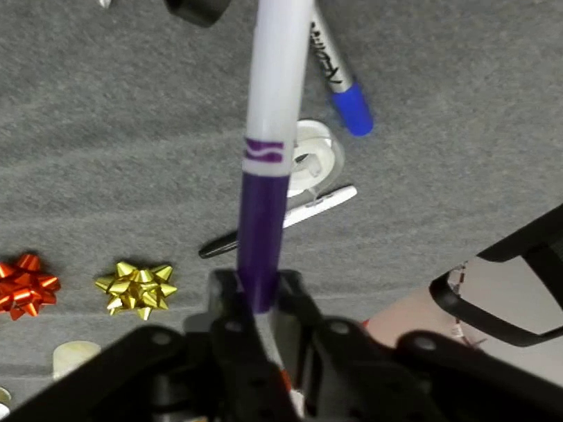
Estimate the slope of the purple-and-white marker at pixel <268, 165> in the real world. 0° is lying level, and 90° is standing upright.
26°

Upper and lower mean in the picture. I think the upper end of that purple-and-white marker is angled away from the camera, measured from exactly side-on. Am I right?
no

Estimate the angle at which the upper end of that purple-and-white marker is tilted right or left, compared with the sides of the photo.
right by 5°

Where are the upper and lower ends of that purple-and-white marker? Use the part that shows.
<282, 0> and <254, 312>

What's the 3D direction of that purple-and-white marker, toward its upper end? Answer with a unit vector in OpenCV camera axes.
(0.09, -0.94, -0.33)

